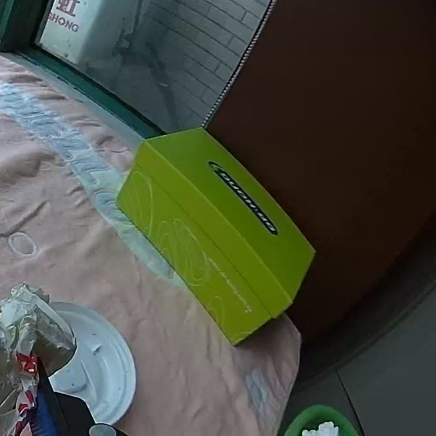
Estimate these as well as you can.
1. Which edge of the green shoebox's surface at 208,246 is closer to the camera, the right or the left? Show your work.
Normal (right, down, forward): x=-0.41, y=0.26, z=-0.87
Result: the right edge
